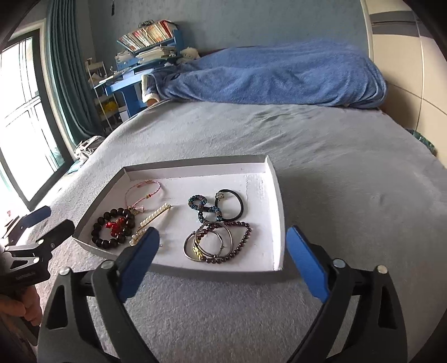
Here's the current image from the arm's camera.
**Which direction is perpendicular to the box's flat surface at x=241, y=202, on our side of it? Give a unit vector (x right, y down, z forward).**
x=-0.14, y=-0.77, z=-0.62

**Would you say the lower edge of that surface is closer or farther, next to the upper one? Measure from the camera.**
closer

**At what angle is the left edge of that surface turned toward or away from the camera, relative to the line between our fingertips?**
9° away

